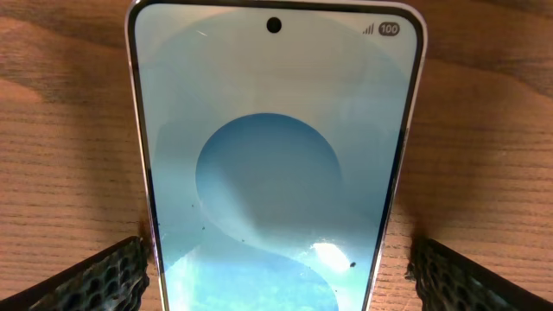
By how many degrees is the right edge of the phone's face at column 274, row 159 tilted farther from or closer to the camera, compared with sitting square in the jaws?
0°

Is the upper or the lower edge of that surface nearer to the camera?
The upper edge

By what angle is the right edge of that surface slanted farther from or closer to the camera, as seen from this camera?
Closer to the camera by 1°

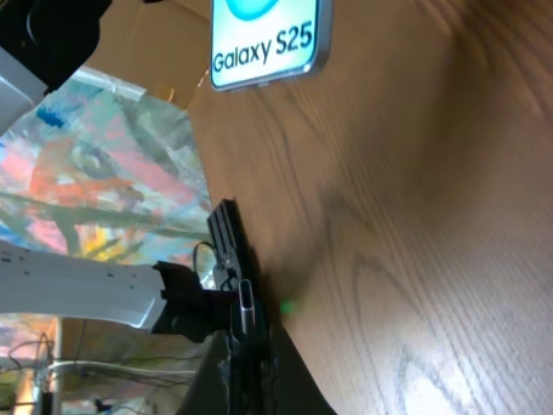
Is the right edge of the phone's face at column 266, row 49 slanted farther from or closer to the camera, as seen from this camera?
Closer to the camera

